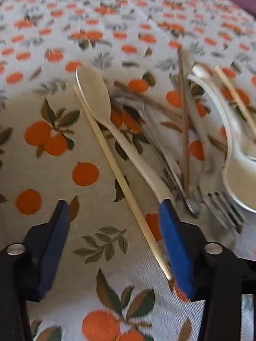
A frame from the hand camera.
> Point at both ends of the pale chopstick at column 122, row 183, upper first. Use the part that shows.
column 74, row 85 and column 171, row 280
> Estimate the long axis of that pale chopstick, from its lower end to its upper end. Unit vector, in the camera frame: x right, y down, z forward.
[-0.43, -0.82, 0.39]
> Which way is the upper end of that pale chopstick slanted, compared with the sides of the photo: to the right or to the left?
To the left.
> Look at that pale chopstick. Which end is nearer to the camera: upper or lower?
The lower end.
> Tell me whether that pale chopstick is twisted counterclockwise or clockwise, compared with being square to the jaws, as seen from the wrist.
Counterclockwise.
